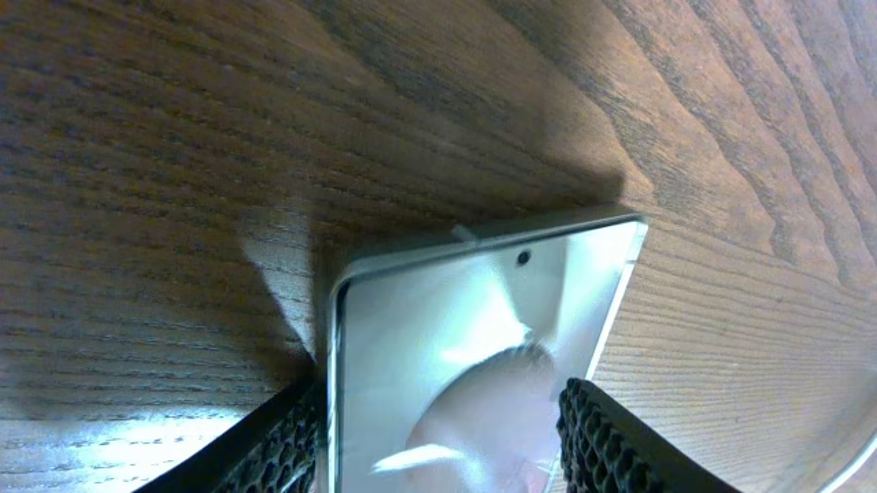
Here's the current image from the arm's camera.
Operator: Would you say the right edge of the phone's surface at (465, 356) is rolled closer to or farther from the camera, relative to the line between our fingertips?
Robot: Farther
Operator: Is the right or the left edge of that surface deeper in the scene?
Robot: Right
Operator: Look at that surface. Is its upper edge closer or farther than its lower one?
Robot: Closer
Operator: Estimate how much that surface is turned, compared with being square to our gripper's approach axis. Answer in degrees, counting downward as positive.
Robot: 3
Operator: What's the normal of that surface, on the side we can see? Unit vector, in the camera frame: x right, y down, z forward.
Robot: (0.47, 0.42, -0.77)
